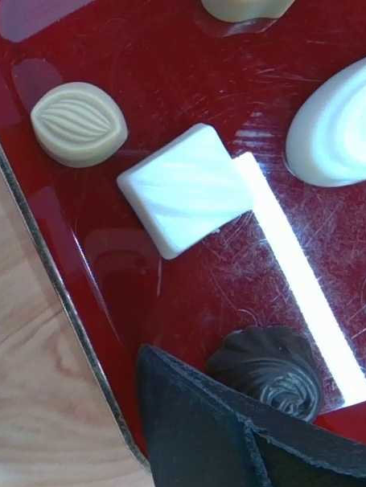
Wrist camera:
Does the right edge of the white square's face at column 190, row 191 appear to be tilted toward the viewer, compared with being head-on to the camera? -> No.
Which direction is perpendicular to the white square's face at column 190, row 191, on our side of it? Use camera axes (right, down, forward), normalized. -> x=0.45, y=-0.11, z=-0.89
